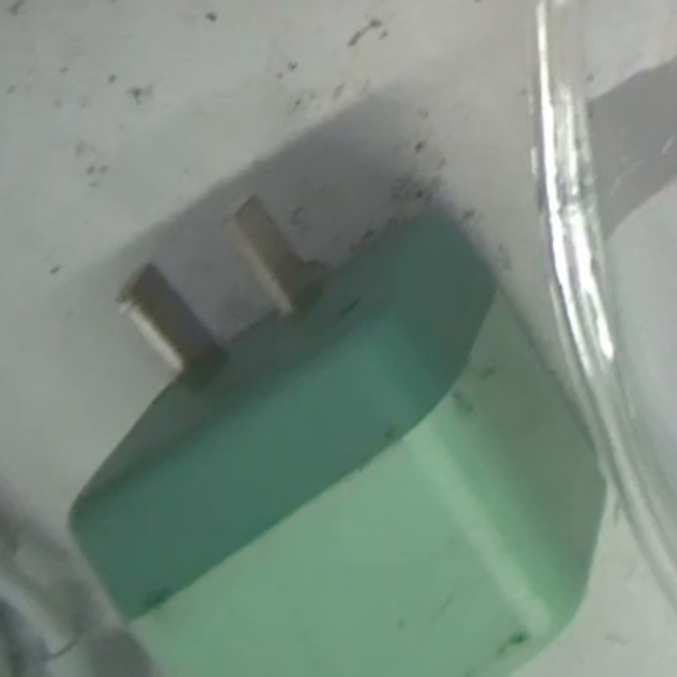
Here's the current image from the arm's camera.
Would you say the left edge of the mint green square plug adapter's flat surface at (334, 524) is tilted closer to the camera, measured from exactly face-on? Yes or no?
No.
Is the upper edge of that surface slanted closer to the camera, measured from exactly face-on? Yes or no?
Yes.
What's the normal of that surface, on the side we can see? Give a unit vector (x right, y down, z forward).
(-0.27, 0.47, -0.84)
